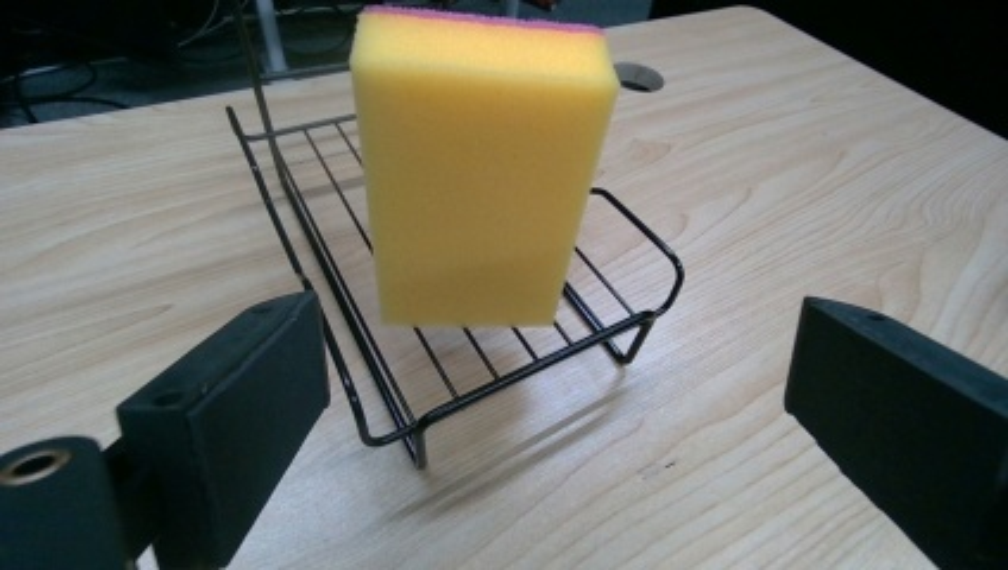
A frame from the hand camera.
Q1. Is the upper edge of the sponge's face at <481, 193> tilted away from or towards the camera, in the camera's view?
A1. Towards

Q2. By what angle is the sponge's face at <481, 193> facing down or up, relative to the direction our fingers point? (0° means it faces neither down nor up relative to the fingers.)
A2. 32° down

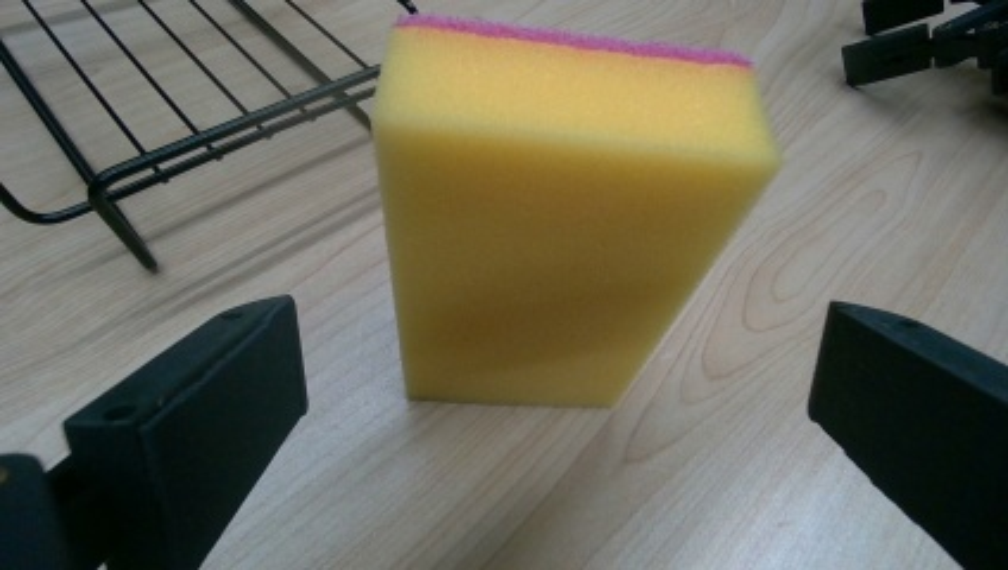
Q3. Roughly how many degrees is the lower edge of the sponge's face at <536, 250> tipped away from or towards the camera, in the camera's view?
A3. 50° away

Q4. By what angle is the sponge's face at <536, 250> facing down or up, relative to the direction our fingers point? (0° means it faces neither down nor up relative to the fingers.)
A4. 37° down

